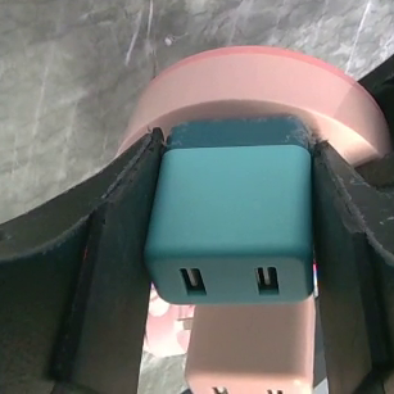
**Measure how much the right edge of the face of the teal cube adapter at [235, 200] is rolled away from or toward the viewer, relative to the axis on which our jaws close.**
toward by 4°

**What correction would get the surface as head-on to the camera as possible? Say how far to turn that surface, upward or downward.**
turn it down by 34°

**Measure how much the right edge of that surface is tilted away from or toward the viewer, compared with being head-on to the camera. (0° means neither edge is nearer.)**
toward by 7°

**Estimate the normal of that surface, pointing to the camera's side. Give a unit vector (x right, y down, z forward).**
[-0.16, -0.56, -0.81]

